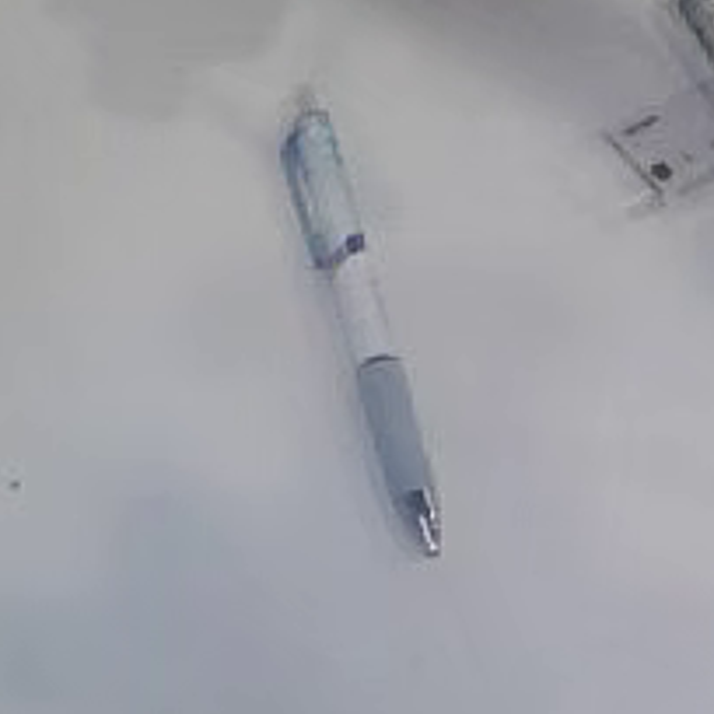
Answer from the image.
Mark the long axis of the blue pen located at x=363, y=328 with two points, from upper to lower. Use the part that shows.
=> x=295, y=100 and x=432, y=555
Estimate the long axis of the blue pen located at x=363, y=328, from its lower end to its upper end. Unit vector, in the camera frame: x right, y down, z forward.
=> x=-0.25, y=-0.84, z=0.49
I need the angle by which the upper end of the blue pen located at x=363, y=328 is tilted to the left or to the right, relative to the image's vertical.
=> Left by 17 degrees
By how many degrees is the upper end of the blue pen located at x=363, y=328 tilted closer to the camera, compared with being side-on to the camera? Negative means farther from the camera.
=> -31
